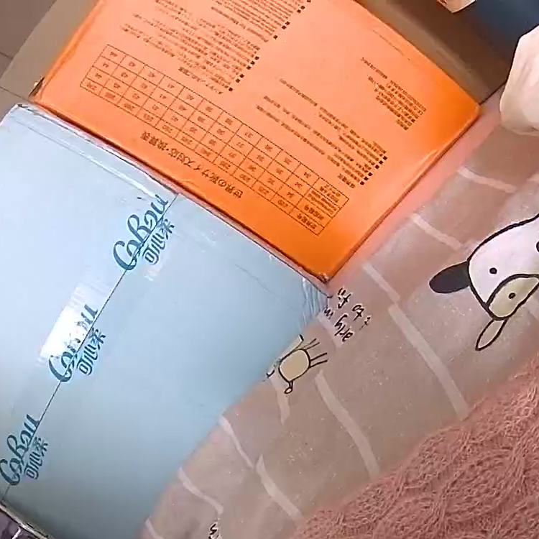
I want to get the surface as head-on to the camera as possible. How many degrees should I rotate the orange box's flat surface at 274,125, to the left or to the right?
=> turn it 1° left
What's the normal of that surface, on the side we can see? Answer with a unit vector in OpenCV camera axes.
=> x=0.00, y=0.30, z=-0.96
